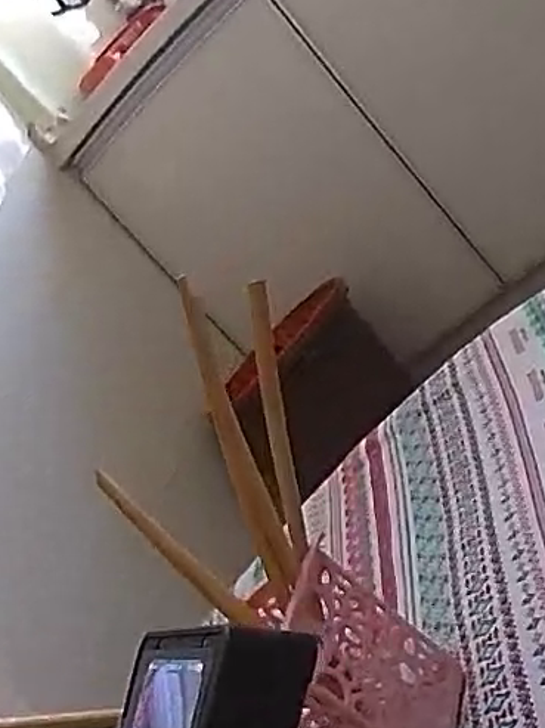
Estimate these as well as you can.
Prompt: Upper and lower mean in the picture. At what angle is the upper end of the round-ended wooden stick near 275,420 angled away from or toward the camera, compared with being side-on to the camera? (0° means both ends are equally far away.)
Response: 4 deg toward the camera.

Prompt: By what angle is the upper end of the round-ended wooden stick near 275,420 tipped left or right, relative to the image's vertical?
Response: 9 deg left.

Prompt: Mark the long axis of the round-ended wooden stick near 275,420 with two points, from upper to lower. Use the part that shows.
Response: 257,281 and 302,558

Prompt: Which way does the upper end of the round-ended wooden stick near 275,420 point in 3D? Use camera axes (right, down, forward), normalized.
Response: x=-0.18, y=-0.98, z=-0.01

